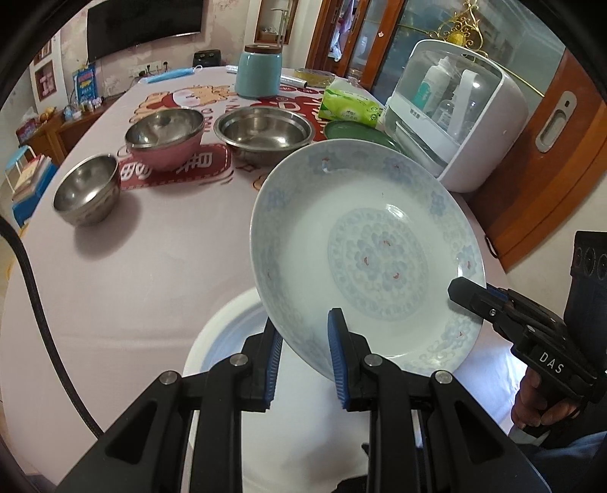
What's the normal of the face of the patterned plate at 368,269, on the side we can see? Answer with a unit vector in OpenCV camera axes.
(0.24, -0.38, -0.89)
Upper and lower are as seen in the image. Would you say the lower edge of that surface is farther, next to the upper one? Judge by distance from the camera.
Nope
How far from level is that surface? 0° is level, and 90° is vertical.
12 degrees
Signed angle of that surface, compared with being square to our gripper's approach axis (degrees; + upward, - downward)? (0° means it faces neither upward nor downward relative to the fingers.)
35
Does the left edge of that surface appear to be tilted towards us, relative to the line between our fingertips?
Yep
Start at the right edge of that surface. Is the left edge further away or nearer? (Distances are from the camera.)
Nearer
